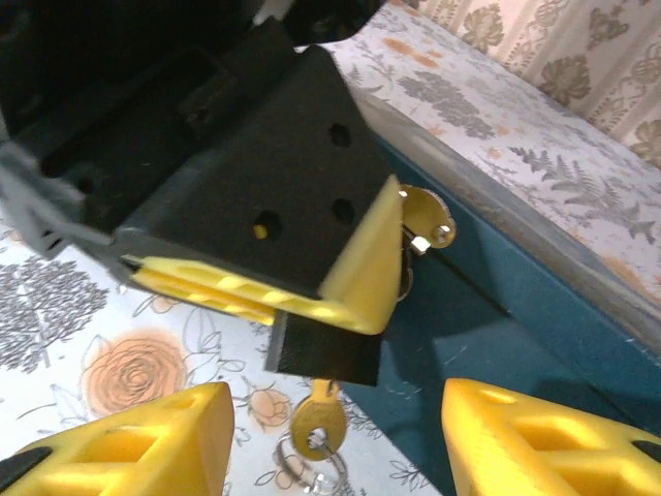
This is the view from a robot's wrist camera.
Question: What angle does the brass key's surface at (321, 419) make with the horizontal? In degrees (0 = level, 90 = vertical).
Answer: 39 degrees

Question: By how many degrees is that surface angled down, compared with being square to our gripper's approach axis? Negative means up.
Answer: -25

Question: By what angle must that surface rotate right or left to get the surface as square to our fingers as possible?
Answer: turn it left by 21 degrees

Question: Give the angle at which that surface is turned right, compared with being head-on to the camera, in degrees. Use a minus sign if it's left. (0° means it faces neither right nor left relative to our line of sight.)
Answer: 19

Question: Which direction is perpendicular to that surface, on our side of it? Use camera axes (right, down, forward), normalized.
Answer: (0.32, -0.01, -0.95)

